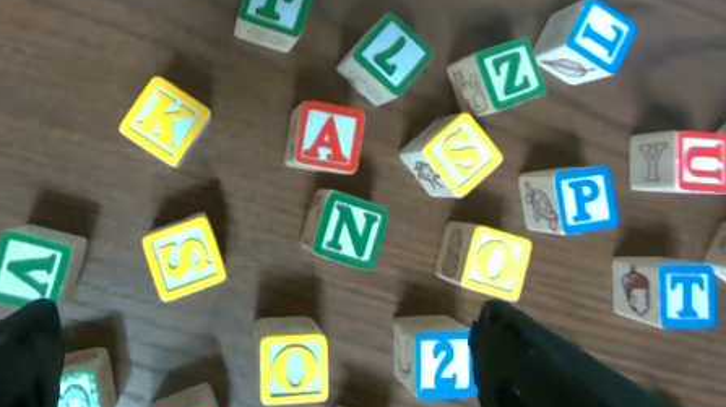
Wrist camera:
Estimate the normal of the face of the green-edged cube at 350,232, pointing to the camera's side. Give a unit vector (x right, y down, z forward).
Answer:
[0.30, 0.05, -0.95]
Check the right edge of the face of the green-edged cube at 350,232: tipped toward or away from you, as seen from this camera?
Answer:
away
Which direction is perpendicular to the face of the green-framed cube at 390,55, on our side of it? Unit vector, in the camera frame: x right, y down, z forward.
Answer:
[0.28, 0.04, -0.96]
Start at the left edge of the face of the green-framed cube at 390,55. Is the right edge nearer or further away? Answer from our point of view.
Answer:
further away
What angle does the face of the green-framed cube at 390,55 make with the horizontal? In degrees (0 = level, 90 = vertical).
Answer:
1°
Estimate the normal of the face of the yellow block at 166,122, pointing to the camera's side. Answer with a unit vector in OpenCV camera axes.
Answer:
[0.29, 0.04, -0.96]
